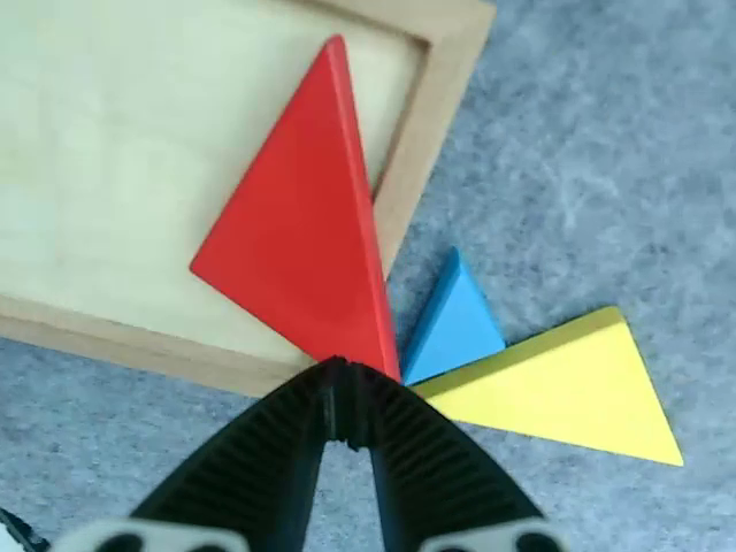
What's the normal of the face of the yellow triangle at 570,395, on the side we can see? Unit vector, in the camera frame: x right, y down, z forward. x=-0.04, y=0.48, z=-0.88
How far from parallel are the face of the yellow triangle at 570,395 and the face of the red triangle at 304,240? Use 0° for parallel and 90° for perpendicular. 7 degrees.
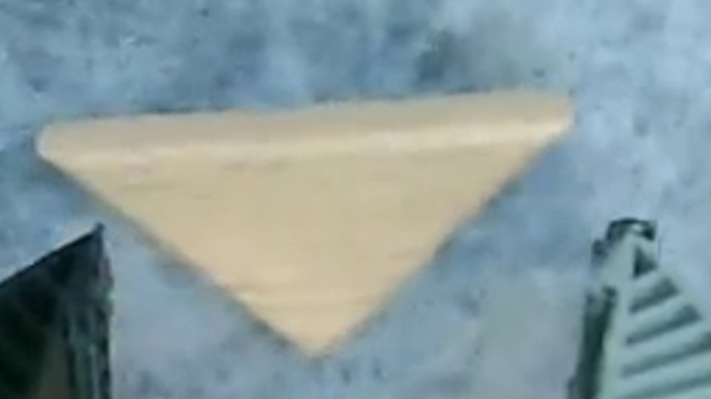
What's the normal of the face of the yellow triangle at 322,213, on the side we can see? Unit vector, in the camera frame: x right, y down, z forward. x=0.07, y=0.43, z=-0.90
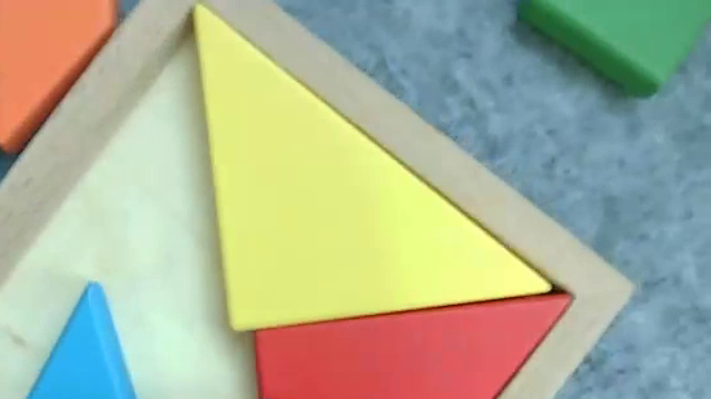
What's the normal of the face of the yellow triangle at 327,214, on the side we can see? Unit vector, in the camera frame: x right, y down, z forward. x=0.08, y=-0.16, z=-0.98
